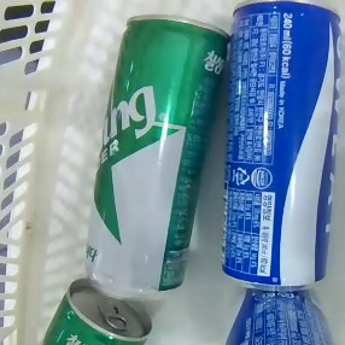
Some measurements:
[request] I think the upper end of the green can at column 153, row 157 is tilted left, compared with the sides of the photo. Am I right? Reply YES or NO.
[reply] NO
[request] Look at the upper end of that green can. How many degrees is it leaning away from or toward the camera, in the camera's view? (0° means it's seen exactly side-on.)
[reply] 4 deg toward.
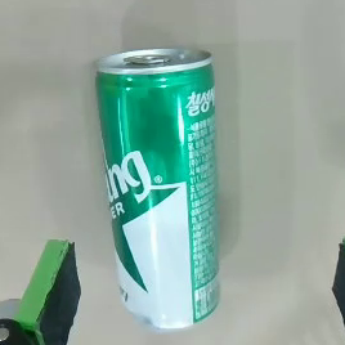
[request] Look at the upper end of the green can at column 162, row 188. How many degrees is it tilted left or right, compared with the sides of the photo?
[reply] 4 deg left.
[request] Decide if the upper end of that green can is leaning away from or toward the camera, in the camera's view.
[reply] Toward.
